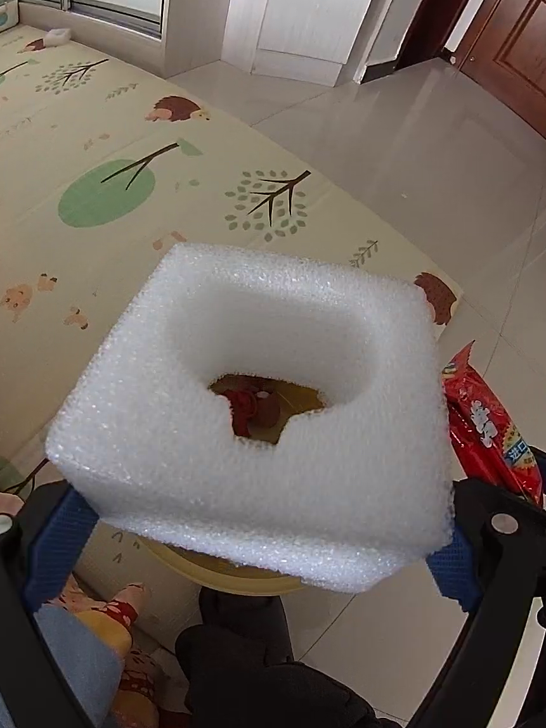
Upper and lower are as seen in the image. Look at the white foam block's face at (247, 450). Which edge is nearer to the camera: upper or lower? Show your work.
Normal (right, down, forward): x=0.06, y=-0.66, z=-0.75
Result: The lower edge.
